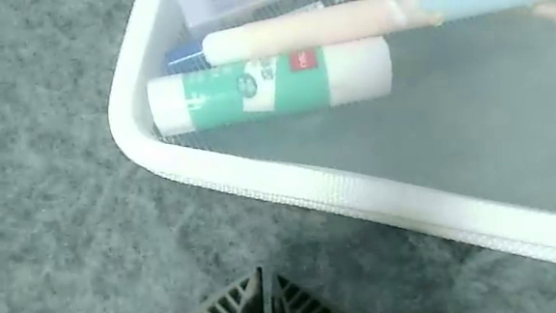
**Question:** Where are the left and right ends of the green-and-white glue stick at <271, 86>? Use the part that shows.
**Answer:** <150, 111> and <390, 60>

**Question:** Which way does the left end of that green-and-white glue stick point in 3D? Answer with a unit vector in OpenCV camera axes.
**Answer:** [-0.98, 0.21, 0.05]

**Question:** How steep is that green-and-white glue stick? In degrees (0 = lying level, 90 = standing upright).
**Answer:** 1 degree

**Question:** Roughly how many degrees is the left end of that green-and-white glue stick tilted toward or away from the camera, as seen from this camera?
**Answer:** away from the camera by 2 degrees

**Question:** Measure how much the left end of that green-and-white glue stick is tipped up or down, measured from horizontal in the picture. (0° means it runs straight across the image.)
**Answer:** down by 12 degrees

